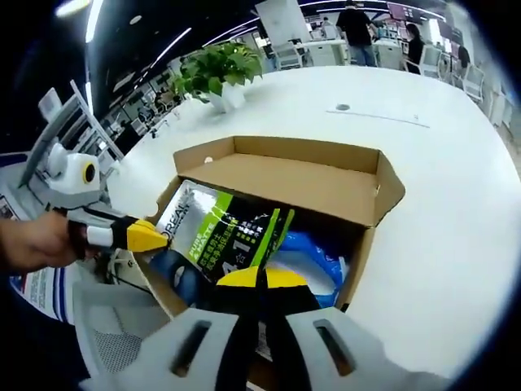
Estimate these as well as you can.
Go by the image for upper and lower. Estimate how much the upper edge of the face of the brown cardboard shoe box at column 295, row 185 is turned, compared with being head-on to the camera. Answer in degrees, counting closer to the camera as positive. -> -68
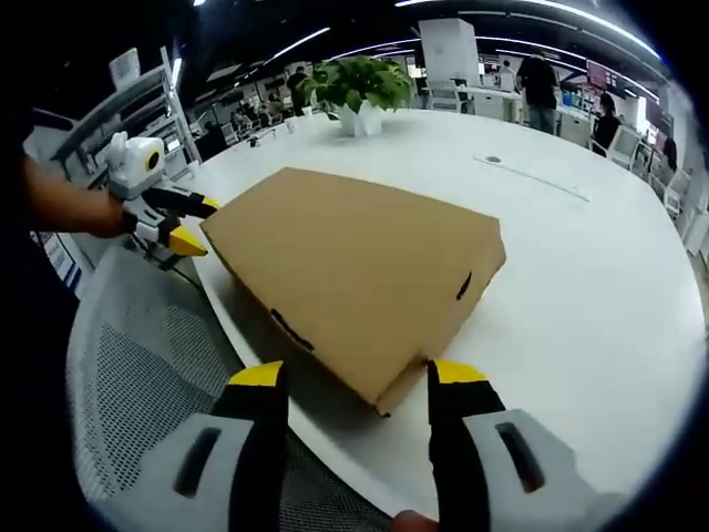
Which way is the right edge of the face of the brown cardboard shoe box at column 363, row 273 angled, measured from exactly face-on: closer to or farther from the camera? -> Closer.
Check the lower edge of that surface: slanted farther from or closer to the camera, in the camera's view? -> Closer.
